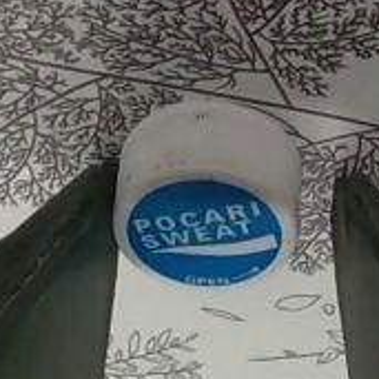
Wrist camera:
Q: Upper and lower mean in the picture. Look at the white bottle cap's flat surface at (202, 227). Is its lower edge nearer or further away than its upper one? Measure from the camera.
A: further away
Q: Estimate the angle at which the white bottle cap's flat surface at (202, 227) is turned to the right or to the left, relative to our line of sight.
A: to the left by 5°
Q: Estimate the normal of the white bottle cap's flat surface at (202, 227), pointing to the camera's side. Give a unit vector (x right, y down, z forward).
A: x=-0.07, y=0.66, z=-0.74
